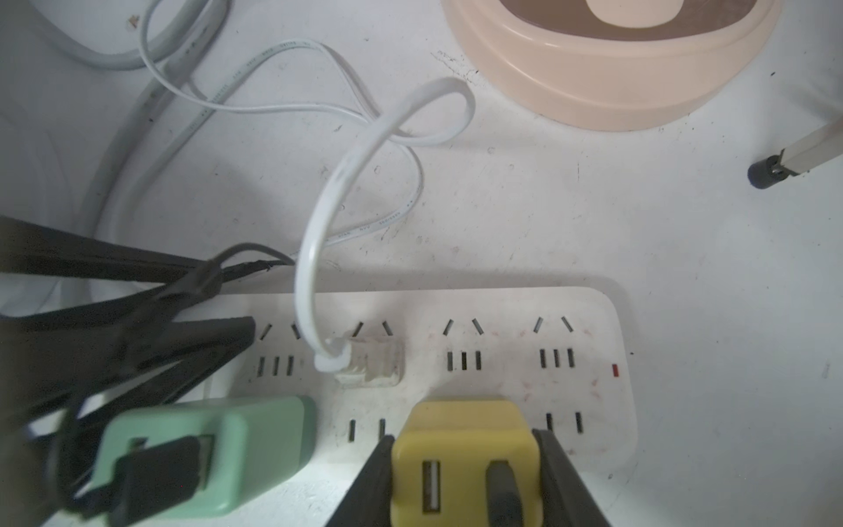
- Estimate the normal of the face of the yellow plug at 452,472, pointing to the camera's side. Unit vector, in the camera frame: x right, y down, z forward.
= [-0.07, -0.25, -0.97]
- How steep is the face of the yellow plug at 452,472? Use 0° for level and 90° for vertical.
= 6°
